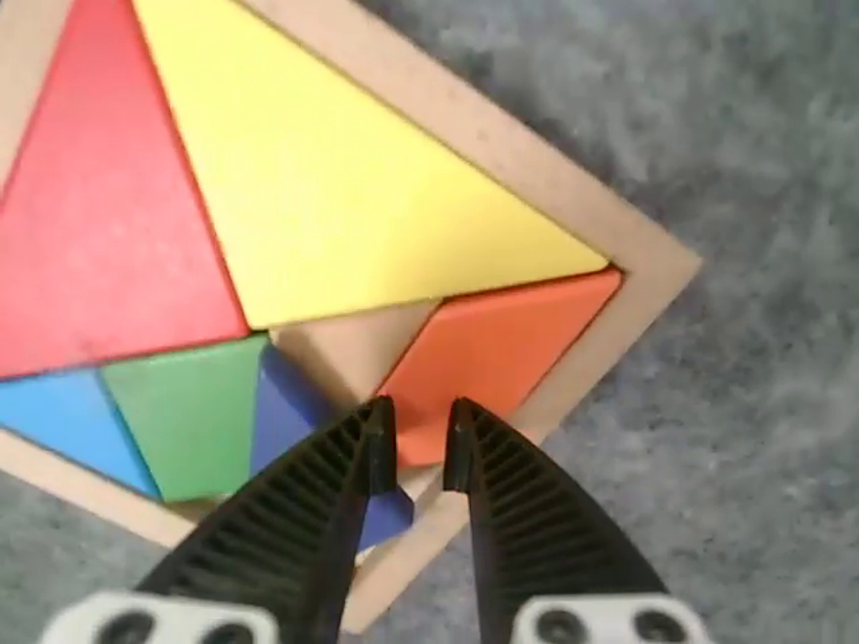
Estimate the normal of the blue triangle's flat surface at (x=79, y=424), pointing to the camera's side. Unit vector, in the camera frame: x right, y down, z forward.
[0.00, 0.42, -0.91]
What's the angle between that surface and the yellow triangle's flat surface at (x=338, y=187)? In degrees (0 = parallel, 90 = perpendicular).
2°
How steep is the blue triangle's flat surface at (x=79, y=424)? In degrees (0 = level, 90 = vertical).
2°
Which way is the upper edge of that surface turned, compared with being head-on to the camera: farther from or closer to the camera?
Closer to the camera
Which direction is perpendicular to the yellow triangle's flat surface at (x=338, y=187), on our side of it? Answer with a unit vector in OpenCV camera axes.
[-0.03, 0.41, -0.91]
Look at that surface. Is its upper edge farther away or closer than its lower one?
Closer
